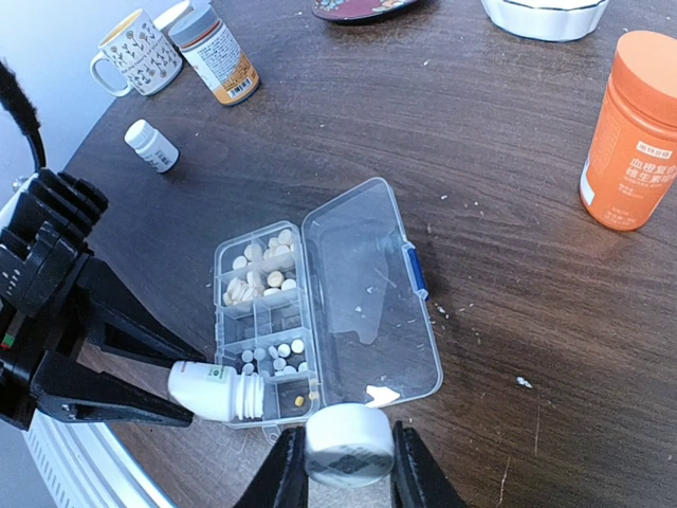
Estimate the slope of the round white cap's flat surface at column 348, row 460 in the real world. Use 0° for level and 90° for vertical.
52 degrees
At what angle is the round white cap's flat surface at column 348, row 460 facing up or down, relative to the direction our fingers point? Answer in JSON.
{"direction": "up", "degrees": 2}
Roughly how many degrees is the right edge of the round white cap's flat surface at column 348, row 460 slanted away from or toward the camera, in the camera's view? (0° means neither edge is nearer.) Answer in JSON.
{"direction": "away", "degrees": 5}
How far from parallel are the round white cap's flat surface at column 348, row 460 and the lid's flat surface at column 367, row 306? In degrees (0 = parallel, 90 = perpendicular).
52 degrees
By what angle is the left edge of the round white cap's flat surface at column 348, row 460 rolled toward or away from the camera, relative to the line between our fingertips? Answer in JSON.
{"direction": "toward", "degrees": 3}
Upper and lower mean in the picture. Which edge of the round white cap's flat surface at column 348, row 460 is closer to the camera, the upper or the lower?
upper
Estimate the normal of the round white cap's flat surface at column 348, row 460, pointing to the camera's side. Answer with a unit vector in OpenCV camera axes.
(0.03, 0.37, -0.93)
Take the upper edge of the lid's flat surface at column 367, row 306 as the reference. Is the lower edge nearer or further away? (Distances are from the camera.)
nearer
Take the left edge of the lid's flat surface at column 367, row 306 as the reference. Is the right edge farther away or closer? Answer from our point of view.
closer
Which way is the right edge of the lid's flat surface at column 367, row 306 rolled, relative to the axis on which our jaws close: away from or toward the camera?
toward
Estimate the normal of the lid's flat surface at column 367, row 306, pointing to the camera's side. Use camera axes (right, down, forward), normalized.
(-0.33, -0.42, -0.84)
